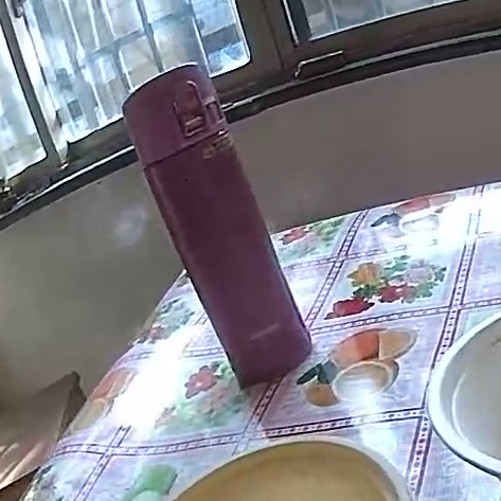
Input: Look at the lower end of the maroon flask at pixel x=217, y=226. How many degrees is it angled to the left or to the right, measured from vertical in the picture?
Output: Right by 21 degrees
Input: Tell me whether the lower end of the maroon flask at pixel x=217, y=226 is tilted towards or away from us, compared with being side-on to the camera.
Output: Away
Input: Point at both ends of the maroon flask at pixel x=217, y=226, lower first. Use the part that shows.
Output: x=281, y=379 and x=163, y=72
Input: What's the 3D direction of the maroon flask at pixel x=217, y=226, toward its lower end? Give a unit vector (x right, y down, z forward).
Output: (0.36, 0.88, 0.30)
